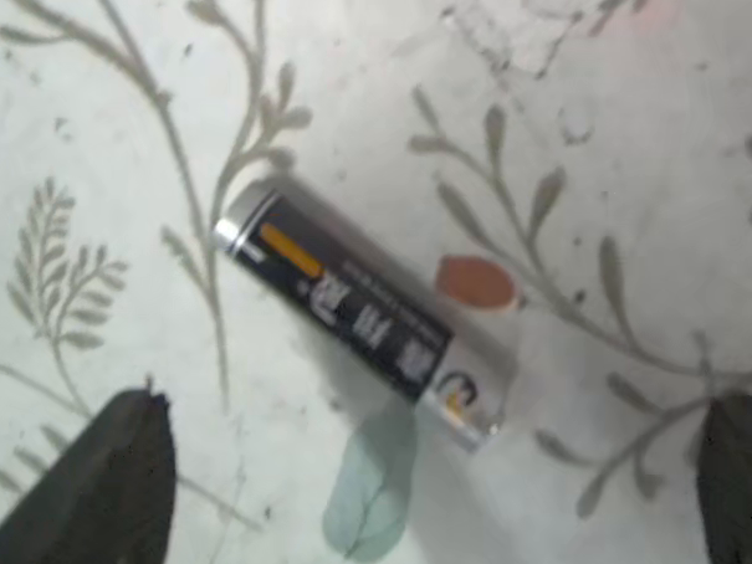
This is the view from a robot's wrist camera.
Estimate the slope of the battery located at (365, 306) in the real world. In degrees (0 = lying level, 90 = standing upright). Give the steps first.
Ends: left (239, 192); right (499, 426)
Axis, right to left (right, down, forward): x=-0.78, y=-0.62, z=-0.10
Up: x=-0.31, y=0.46, z=-0.83
Result: 2 deg

